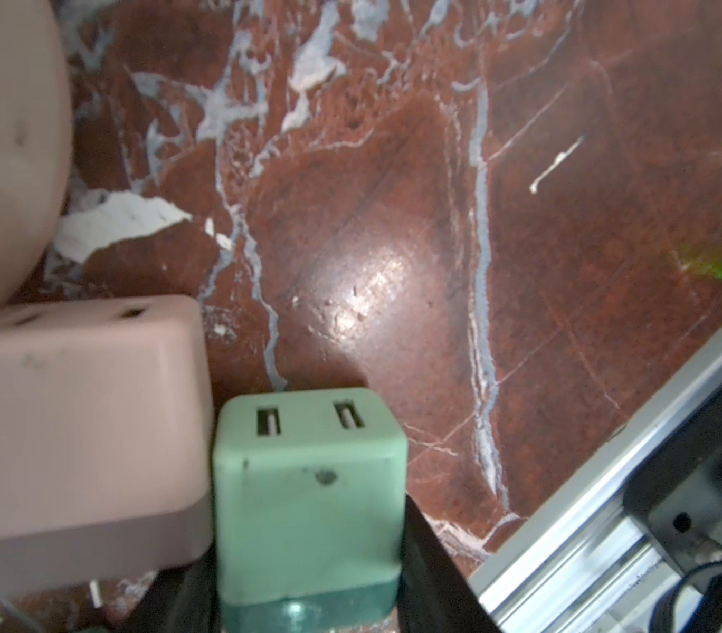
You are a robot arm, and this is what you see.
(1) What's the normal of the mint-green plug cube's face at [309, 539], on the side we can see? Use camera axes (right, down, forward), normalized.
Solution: x=0.26, y=0.17, z=-0.95
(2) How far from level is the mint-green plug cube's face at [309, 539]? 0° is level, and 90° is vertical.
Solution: 7°
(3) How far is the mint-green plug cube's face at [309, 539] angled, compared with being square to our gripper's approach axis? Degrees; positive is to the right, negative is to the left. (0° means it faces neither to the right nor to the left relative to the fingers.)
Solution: 8
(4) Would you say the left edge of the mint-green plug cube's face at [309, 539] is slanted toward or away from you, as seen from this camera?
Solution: toward
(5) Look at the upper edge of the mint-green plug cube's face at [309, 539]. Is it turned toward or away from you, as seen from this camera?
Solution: toward
